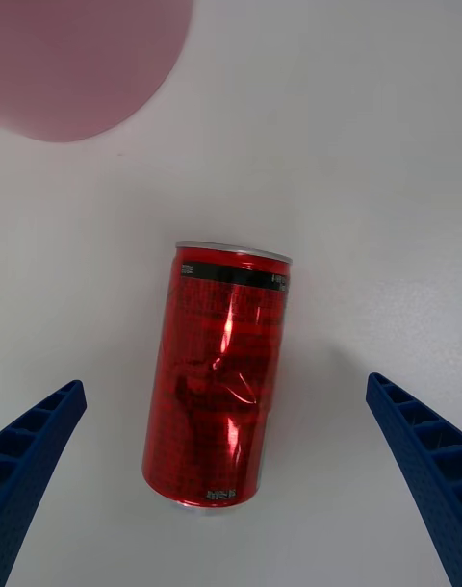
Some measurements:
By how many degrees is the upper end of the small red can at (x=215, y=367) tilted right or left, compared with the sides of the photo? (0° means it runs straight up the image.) right by 6 degrees
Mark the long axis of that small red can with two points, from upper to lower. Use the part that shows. (x=228, y=245) and (x=200, y=506)
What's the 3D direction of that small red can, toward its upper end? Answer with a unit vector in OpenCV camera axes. [0.11, -0.99, -0.02]
